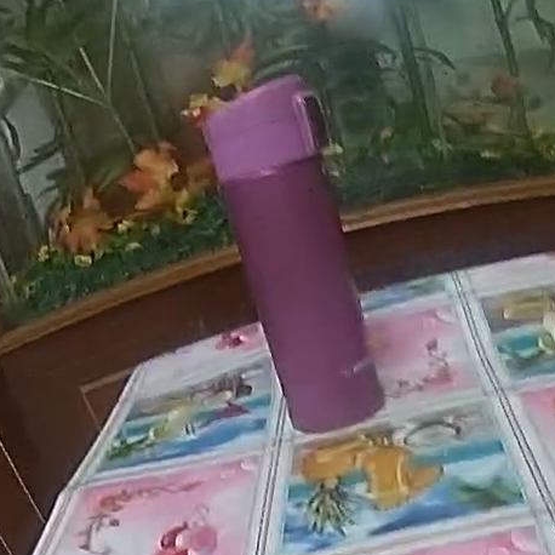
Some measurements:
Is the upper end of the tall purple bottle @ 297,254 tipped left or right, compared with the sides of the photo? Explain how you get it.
Ends: upper 255,84; lower 341,428
Result: Left.
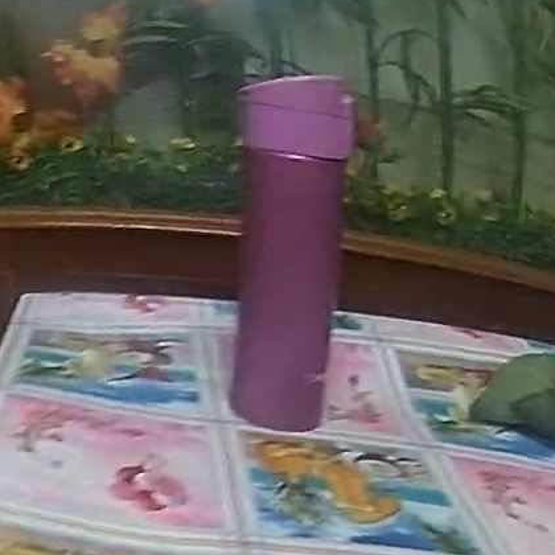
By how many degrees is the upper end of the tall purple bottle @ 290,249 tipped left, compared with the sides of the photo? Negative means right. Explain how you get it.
Ends: upper 294,71; lower 272,429
Result: -3
